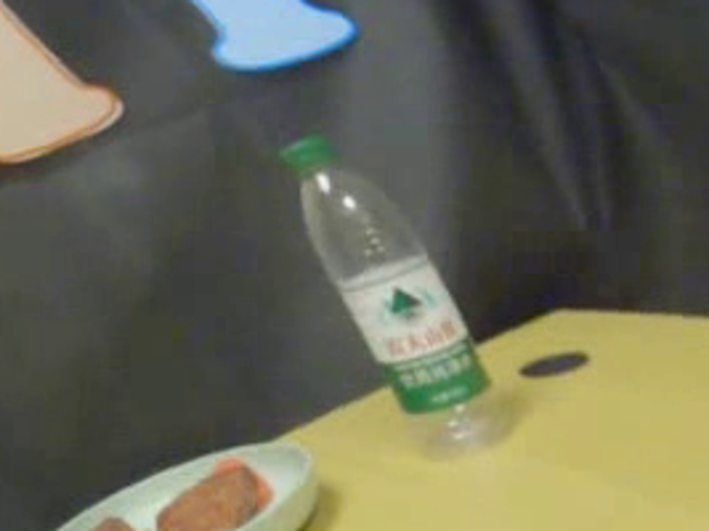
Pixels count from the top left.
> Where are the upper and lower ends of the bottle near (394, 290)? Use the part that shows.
(298, 140) and (471, 447)
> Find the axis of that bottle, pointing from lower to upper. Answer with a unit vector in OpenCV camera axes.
(-0.41, -0.91, 0.10)
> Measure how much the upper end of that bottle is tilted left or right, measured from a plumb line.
left by 2 deg
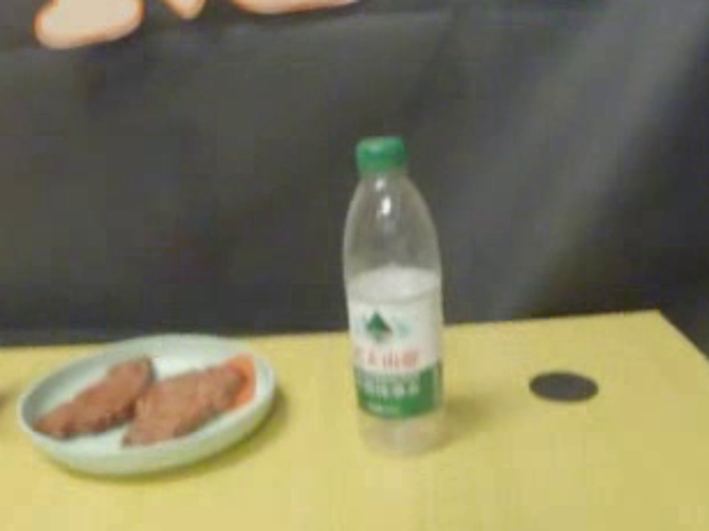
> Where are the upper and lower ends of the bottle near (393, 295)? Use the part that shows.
(383, 137) and (397, 453)
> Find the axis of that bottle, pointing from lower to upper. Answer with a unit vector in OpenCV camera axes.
(-0.05, -0.99, -0.13)
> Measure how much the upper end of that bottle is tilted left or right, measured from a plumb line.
right by 1 deg
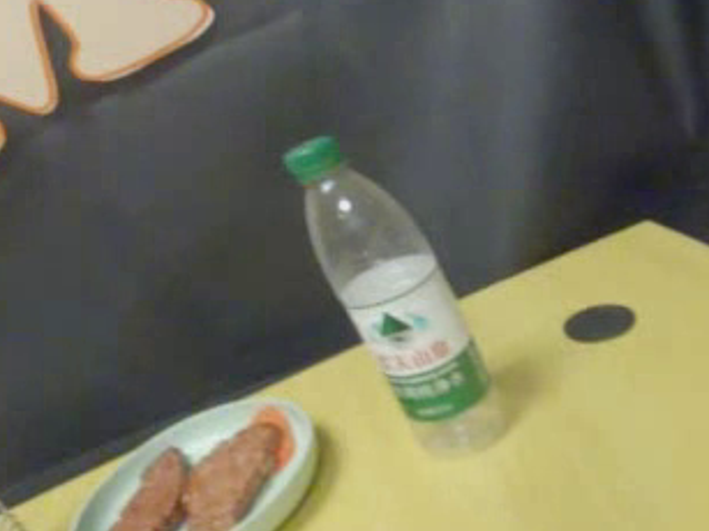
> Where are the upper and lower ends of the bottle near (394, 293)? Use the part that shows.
(305, 141) and (470, 451)
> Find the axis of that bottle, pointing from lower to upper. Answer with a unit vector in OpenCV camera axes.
(-0.42, -0.90, -0.13)
